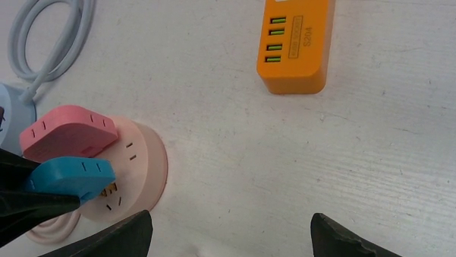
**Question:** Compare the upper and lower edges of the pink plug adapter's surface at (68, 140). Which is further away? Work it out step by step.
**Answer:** Normal (right, down, forward): (0.37, 0.82, -0.43)
Result: The lower edge

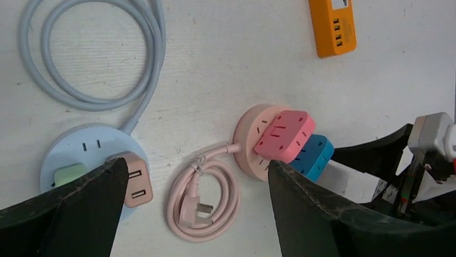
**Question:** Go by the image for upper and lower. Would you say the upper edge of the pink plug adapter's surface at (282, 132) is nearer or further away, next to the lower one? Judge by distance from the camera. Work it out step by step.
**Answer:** Normal (right, down, forward): (-0.64, -0.64, -0.43)
Result: Further away

